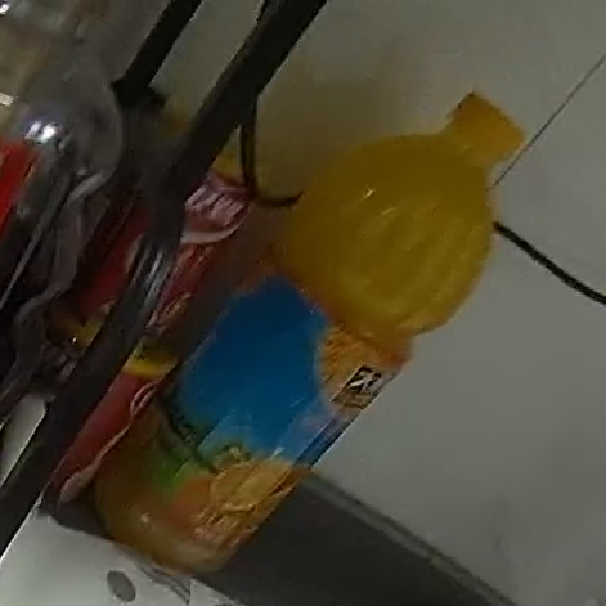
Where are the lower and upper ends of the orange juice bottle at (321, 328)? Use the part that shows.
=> (143, 560) and (493, 105)
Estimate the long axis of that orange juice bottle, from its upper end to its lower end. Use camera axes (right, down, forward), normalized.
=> x=-0.59, y=0.79, z=0.17
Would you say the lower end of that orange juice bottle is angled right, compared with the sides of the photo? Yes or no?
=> No
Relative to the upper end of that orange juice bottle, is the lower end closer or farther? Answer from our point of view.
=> Farther
